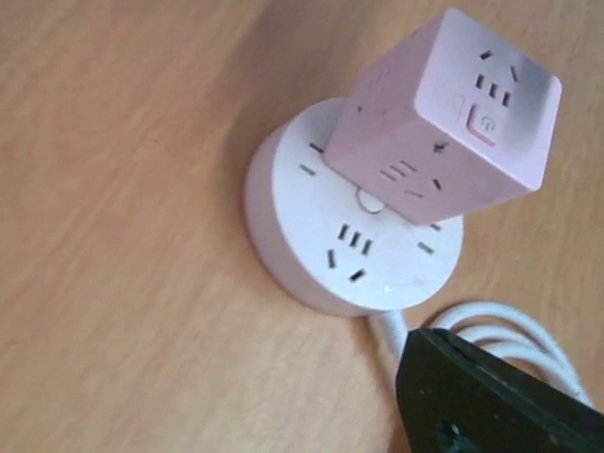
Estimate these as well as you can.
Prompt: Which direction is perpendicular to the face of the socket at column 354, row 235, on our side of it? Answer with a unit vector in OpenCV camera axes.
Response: (0.50, -0.21, -0.84)

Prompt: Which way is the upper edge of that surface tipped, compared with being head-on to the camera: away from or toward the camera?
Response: away

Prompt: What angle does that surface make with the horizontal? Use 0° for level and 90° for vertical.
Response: 1 degree

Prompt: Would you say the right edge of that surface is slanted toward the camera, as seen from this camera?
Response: no

